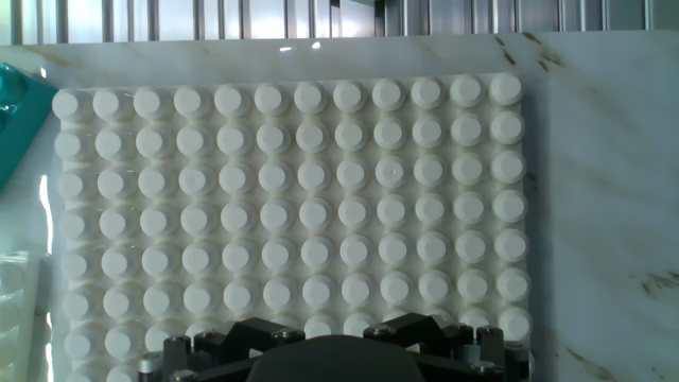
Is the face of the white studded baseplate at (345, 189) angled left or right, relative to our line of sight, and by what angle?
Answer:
1 deg right
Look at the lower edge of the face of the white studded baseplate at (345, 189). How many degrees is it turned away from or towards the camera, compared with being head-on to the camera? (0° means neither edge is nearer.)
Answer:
1 deg away
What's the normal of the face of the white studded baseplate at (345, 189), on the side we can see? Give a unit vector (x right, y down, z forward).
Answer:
[0.01, 0.02, -1.00]
